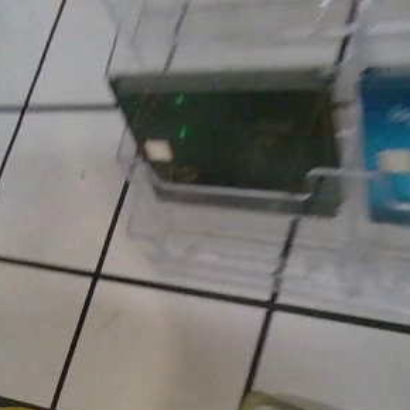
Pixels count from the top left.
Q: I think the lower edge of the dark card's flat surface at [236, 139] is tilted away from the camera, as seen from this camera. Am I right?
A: Yes.
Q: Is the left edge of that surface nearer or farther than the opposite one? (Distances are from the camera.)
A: Farther.
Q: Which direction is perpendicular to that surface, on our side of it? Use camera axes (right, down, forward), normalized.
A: (-0.45, 0.57, -0.69)
